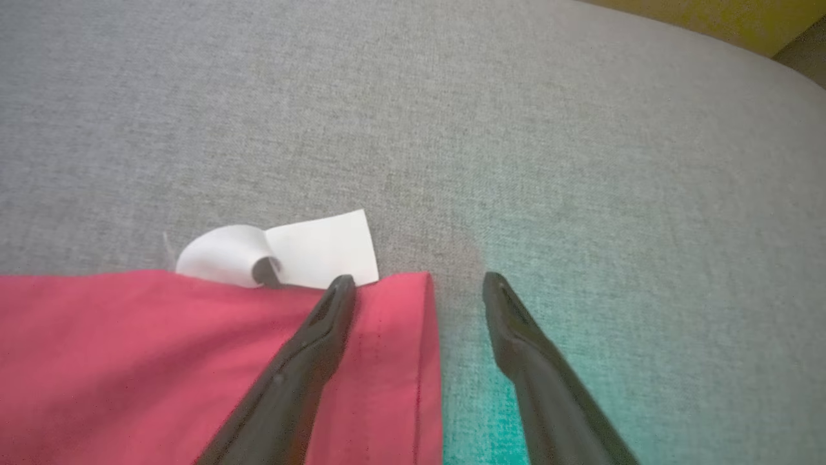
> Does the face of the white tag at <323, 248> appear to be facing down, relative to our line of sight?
no
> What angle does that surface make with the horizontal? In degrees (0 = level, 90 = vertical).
1°
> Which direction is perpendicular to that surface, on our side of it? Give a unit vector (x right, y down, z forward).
x=0.13, y=-0.42, z=-0.90
